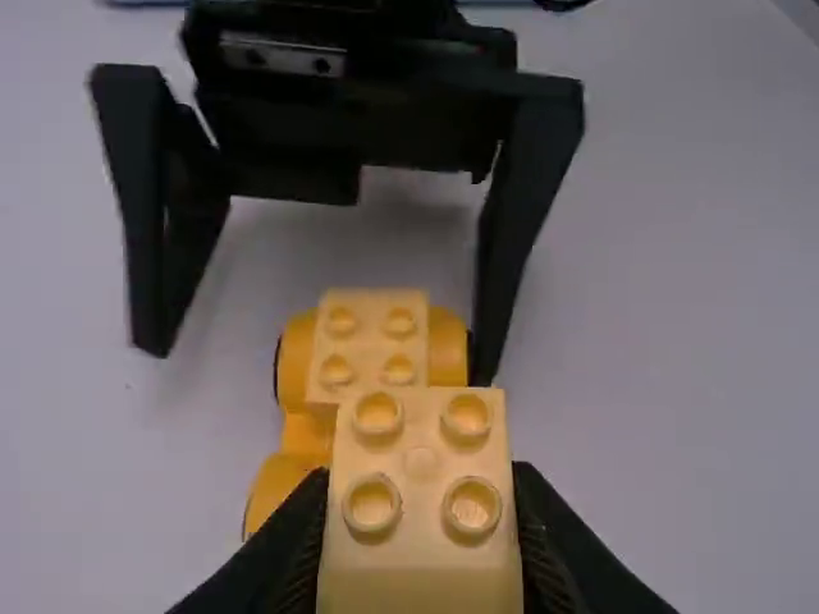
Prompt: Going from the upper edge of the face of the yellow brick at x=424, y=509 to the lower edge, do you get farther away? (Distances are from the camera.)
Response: No

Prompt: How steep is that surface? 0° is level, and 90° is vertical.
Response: 1°

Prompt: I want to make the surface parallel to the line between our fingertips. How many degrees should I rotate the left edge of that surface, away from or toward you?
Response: Turn it away from me by 1°

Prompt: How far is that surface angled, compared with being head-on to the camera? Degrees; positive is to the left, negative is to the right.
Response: -1

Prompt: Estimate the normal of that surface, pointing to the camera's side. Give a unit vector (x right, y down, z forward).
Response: (-0.01, -0.63, -0.78)

